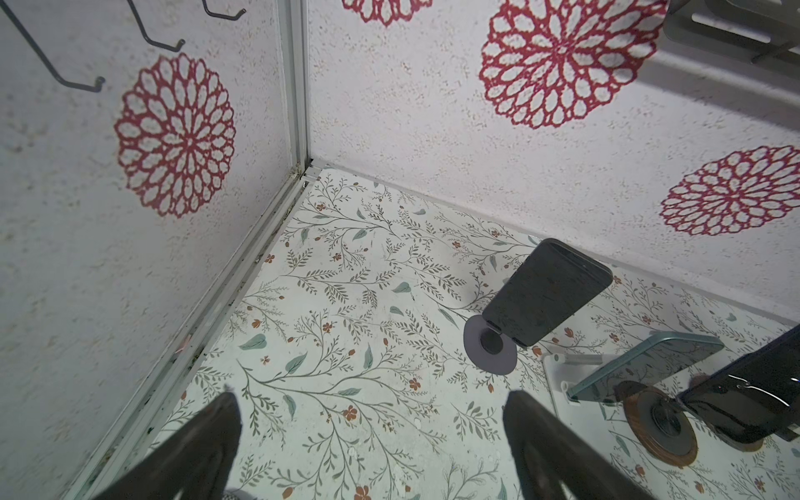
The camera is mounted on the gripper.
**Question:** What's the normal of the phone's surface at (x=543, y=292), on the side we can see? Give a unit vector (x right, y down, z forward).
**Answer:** x=-0.50, y=0.52, z=-0.70

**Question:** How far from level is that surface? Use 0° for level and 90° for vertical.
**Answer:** 82 degrees

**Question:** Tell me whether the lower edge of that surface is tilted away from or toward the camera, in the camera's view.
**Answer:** away

